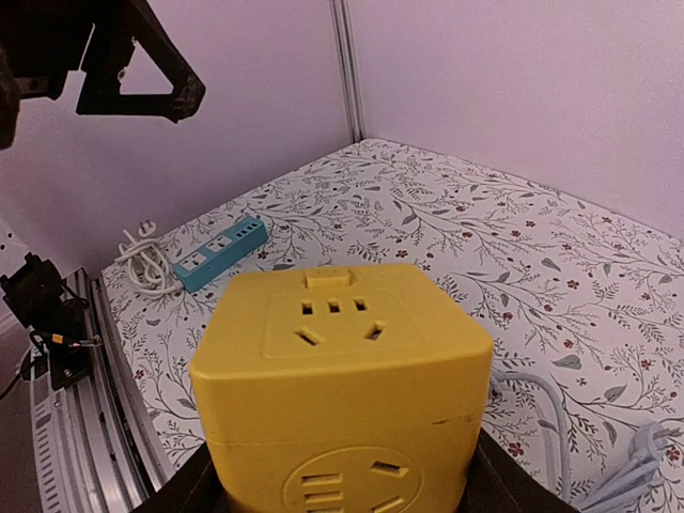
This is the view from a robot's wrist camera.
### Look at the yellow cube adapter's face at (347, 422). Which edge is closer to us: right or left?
left

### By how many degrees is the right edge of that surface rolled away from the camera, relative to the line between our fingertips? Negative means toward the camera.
8

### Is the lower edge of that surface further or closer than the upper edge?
further

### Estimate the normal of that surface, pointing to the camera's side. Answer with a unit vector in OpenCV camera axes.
x=0.13, y=0.23, z=-0.96

